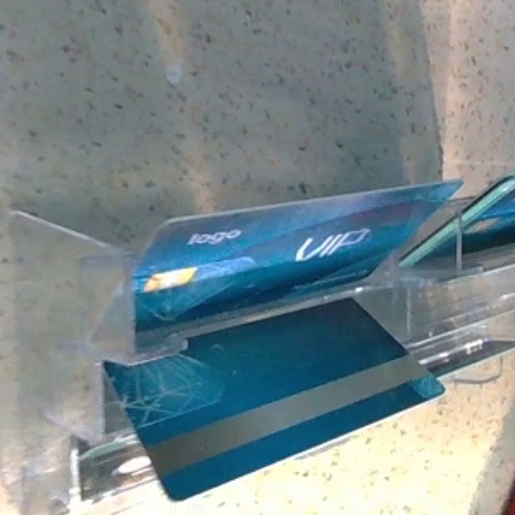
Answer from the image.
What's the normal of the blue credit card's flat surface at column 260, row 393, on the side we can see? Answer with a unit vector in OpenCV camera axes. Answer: x=0.17, y=-0.81, z=-0.56
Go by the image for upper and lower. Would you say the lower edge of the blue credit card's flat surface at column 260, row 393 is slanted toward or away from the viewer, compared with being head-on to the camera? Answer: toward
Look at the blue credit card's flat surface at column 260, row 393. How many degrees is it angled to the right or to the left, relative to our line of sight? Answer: right by 14°
